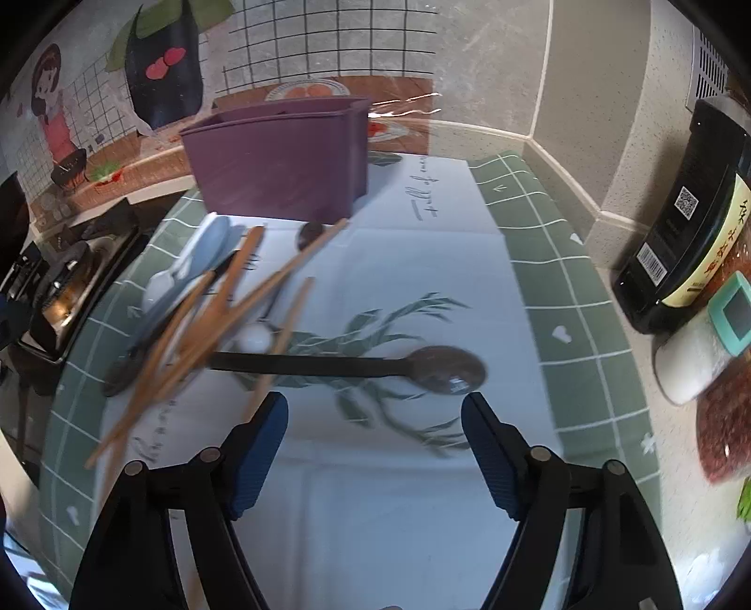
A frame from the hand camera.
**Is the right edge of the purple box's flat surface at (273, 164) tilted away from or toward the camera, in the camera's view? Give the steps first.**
Normal (right, down, forward): (-0.25, 0.74, -0.62)
Result: Toward

